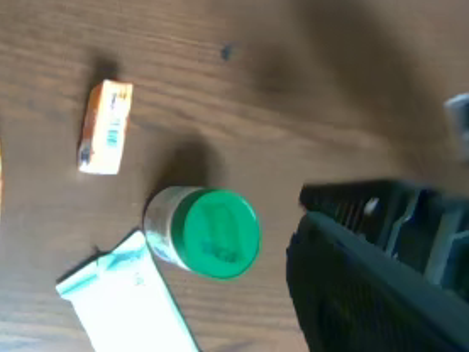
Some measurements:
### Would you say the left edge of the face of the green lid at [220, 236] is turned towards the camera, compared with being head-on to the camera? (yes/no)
Yes

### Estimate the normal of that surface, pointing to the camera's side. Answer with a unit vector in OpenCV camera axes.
[0.43, -0.07, -0.90]

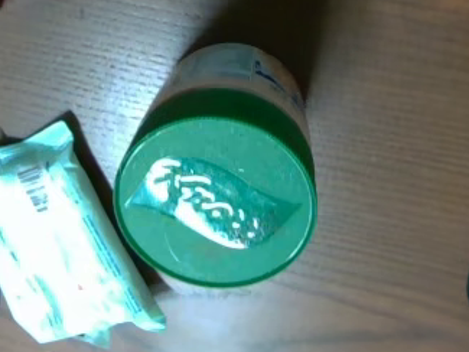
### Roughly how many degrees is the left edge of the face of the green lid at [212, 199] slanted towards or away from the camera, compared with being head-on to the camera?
Away by 6°

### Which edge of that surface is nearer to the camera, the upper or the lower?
Upper

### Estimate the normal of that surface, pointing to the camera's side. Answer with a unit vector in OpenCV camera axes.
[-0.04, 0.46, -0.89]

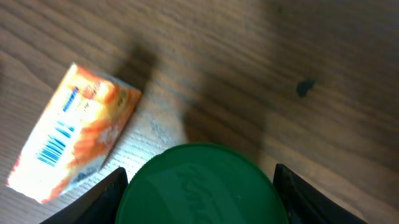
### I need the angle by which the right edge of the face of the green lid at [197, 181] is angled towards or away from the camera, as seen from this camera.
Away by 4°

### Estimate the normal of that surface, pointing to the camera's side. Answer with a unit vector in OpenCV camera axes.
[0.08, -0.47, -0.88]

